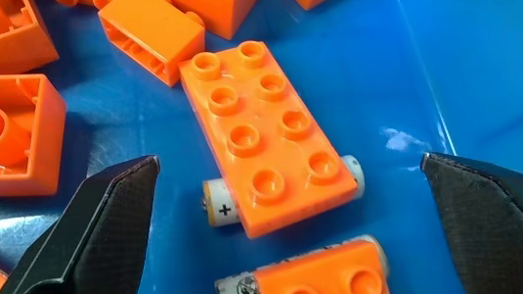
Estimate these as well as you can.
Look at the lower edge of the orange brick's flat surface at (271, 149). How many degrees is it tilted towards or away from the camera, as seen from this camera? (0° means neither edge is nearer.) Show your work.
Normal (right, down, forward): x=0.09, y=-0.53, z=-0.85
Result: towards by 32°
